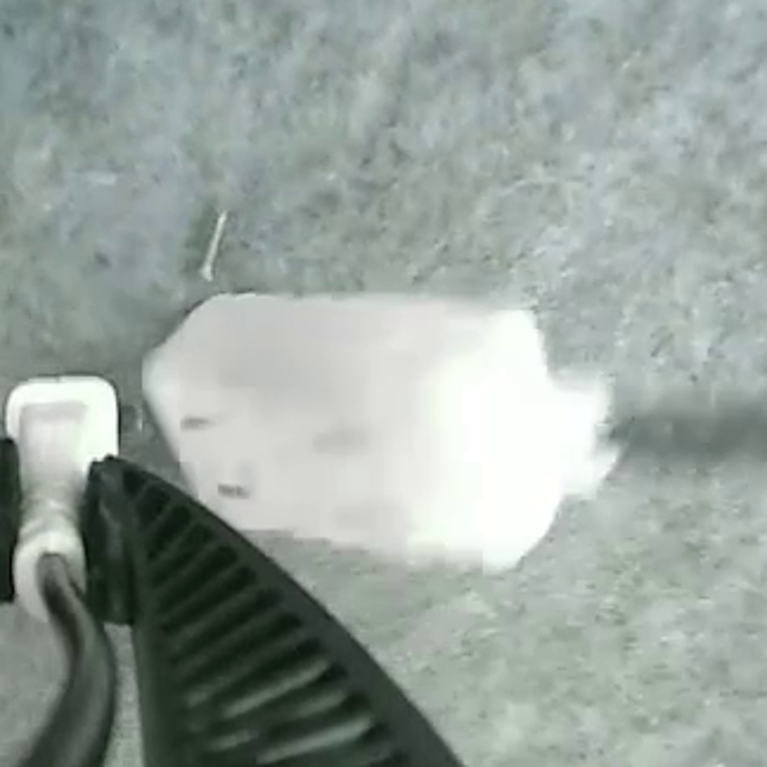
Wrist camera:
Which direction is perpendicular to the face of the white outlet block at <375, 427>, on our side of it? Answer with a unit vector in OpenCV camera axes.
[0.34, 0.42, -0.84]
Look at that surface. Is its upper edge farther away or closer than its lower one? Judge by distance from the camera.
closer
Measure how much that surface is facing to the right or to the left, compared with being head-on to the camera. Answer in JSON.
{"direction": "right", "degrees": 22}
